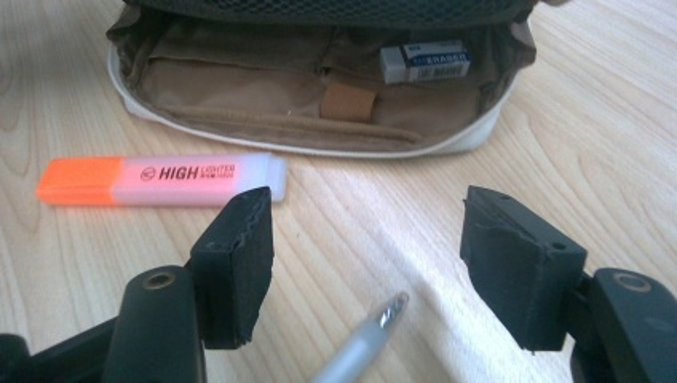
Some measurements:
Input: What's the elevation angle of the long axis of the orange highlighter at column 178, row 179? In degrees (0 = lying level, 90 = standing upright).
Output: 2 deg
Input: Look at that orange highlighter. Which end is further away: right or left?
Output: left
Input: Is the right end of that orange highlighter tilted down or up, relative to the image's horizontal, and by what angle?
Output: up by 4 deg
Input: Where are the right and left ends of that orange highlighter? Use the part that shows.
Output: column 286, row 170 and column 36, row 189
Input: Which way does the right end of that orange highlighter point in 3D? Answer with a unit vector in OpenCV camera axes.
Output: x=0.99, y=-0.07, z=-0.09
